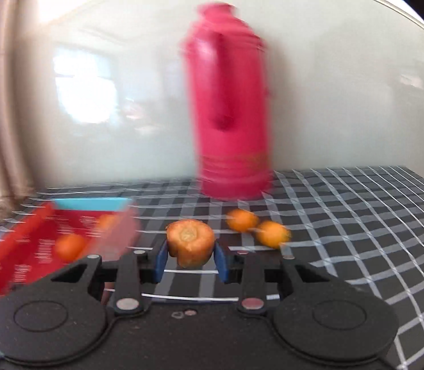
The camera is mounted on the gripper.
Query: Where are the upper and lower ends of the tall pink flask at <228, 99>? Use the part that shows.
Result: <218, 2> and <232, 199>
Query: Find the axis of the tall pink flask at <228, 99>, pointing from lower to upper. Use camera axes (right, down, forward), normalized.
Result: x=-0.06, y=-0.89, z=-0.45
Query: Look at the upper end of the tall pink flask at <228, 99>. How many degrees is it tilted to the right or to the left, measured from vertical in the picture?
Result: 4° left
